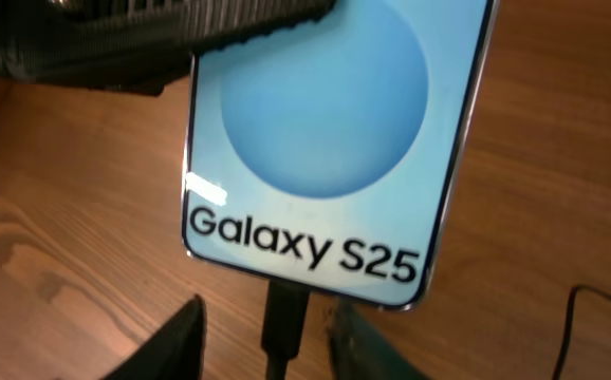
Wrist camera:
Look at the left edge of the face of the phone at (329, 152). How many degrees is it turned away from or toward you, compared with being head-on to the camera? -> 7 degrees away
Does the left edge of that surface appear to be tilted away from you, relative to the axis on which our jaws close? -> yes
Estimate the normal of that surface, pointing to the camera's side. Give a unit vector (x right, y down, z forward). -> x=-0.20, y=0.17, z=-0.97
